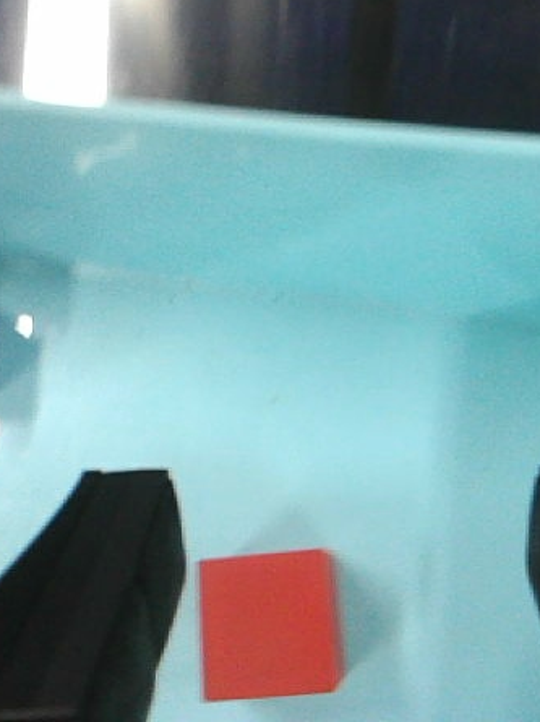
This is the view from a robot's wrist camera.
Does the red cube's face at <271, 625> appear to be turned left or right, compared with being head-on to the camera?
Left
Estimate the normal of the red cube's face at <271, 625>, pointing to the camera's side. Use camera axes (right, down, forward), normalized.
[-0.15, -0.37, -0.92]
